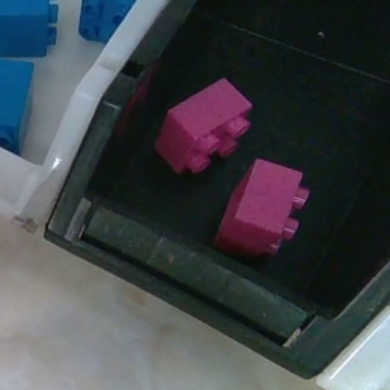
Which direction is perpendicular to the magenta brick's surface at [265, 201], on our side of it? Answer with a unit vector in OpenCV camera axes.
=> [0.18, -0.48, -0.86]
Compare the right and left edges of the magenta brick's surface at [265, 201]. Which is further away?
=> Right.
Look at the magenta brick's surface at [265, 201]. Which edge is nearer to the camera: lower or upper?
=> Lower.
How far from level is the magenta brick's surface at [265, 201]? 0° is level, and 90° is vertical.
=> 3°.
